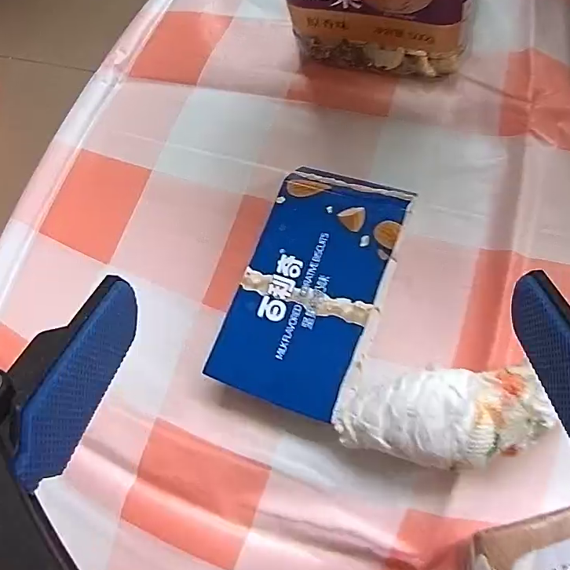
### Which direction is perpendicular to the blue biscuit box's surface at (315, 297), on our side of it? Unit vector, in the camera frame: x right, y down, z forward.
(-0.24, -0.25, -0.94)

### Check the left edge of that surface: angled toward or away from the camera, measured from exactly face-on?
Away from the camera

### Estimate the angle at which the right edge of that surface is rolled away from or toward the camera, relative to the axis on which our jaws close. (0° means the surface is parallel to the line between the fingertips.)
Toward the camera by 11 degrees

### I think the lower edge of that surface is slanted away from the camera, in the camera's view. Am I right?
Nope

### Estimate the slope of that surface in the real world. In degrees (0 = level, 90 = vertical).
1 degree

